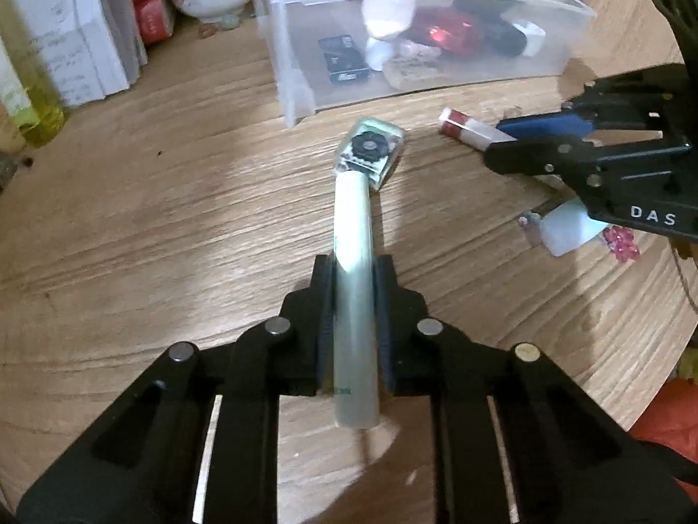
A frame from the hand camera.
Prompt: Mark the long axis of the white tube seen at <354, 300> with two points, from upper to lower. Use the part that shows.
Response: <350, 171> and <358, 428>

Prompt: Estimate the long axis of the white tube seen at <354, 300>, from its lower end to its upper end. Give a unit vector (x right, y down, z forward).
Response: [-0.02, -0.94, 0.35]

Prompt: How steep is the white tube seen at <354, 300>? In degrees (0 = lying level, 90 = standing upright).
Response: 2°

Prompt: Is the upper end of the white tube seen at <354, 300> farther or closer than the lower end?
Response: farther

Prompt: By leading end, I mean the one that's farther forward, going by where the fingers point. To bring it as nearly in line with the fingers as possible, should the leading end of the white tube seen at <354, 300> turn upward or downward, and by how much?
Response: turn it 41° down

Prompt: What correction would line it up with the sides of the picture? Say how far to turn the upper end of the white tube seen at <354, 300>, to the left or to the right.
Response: turn it 2° right

